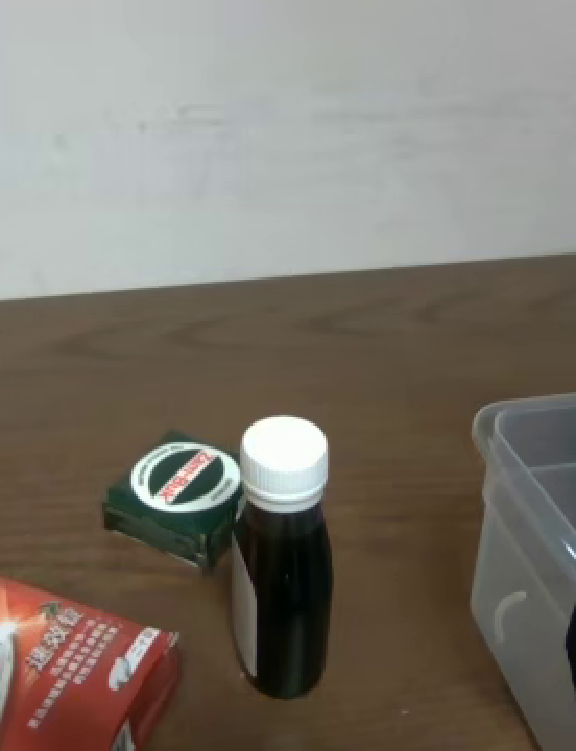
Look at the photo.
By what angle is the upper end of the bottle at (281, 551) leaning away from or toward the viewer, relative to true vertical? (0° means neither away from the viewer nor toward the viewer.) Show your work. Ends: upper (281, 418); lower (279, 697)
Axis, lower to upper (right, down, forward): x=0.01, y=-0.92, z=-0.40
Up: x=0.01, y=-0.86, z=-0.52
Result: away by 8°
